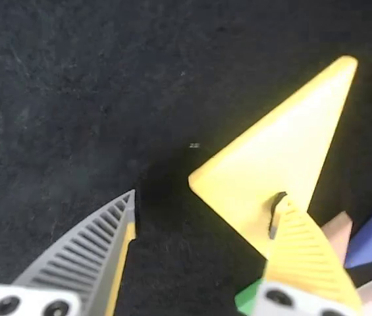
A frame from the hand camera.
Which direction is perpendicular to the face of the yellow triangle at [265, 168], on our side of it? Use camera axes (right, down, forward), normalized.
x=0.16, y=0.47, z=-0.87
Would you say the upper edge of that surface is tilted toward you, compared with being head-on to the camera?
Yes.
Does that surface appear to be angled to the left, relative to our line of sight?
No.
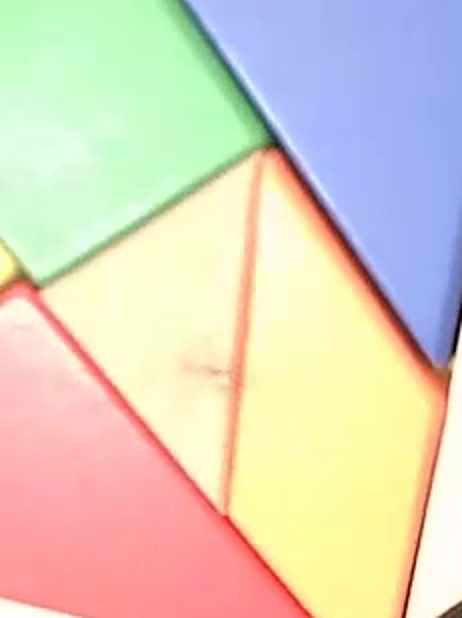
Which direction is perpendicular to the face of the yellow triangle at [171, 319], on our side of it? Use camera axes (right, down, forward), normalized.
x=-0.41, y=0.25, z=-0.88
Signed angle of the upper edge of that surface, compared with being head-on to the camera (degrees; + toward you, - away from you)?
17
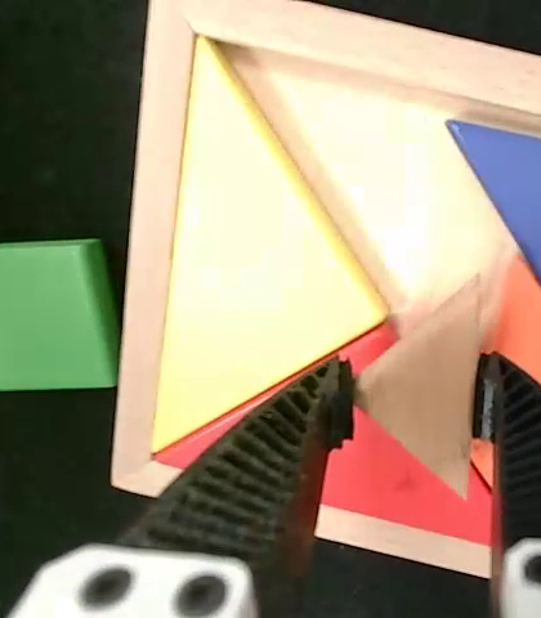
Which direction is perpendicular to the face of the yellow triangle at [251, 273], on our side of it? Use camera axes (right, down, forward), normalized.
x=-0.25, y=0.28, z=-0.93
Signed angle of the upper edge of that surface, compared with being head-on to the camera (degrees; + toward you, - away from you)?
14
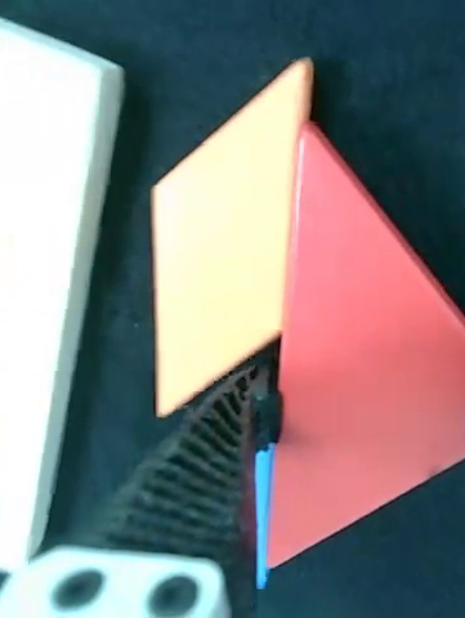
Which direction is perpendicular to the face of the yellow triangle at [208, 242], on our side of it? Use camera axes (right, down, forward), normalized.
x=-0.40, y=0.37, z=-0.84
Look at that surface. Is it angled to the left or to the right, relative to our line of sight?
Left.
